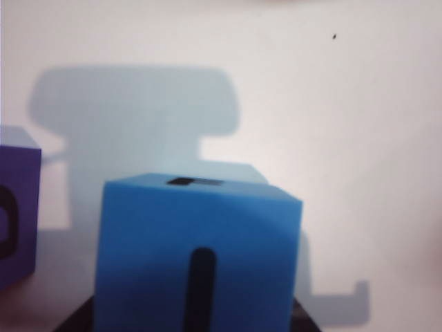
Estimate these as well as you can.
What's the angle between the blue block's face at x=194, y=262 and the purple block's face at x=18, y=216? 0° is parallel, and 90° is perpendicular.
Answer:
90°
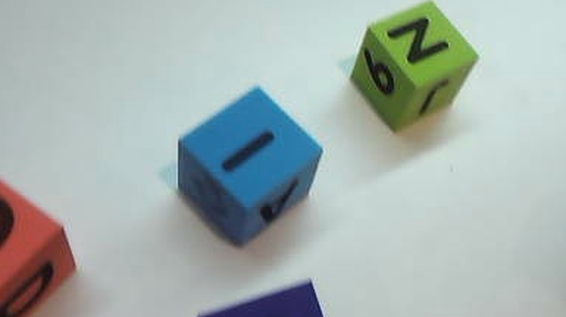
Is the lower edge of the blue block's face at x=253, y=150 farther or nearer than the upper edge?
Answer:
Nearer
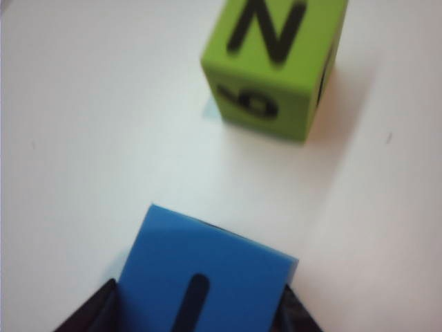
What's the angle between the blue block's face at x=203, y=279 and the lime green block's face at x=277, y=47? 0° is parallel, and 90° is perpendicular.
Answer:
1°
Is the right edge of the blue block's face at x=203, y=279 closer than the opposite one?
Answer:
Yes
